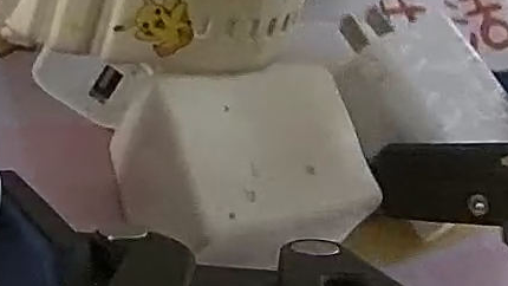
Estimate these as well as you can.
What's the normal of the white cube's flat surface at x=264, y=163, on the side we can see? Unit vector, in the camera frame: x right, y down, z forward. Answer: x=0.51, y=-0.48, z=-0.71
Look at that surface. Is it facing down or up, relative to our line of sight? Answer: Up.
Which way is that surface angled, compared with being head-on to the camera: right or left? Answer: Right.
